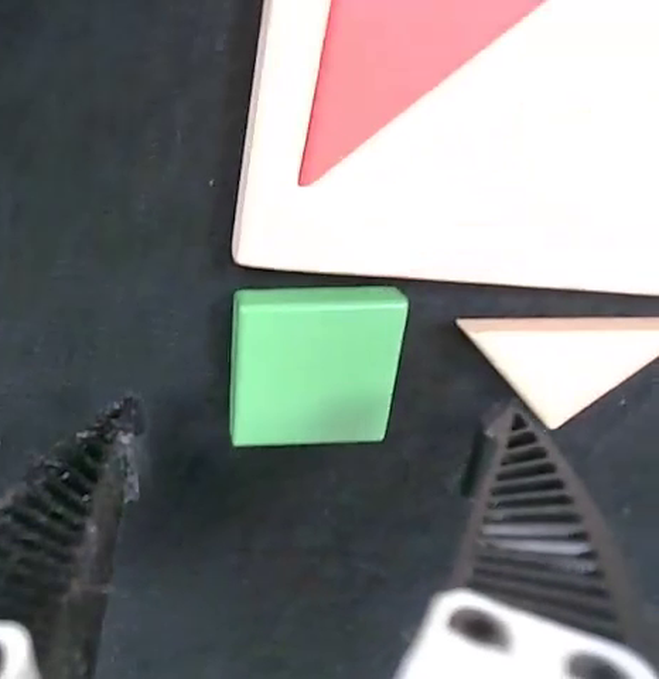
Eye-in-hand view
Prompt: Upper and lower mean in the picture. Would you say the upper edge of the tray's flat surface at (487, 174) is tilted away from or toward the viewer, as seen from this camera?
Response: toward the viewer

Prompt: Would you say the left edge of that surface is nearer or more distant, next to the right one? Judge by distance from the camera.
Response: nearer

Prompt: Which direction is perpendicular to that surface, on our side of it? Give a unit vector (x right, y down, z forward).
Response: [0.27, 0.43, -0.86]

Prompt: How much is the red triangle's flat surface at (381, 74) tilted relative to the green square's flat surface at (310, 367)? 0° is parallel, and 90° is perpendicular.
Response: 2 degrees

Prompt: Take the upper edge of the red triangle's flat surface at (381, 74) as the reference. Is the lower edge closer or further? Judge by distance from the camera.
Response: further

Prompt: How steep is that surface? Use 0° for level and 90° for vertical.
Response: 2 degrees

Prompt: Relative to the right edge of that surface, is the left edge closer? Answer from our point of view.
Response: yes

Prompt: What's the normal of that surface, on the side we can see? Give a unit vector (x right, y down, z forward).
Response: [0.28, 0.49, -0.83]

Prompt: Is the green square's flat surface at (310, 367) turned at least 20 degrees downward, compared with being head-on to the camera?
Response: yes

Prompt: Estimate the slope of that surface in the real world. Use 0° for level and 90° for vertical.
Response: 1 degree

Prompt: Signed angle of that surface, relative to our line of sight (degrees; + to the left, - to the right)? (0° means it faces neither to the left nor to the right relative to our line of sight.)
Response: -15

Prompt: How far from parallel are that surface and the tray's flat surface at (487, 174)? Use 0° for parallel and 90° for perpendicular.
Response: 3 degrees

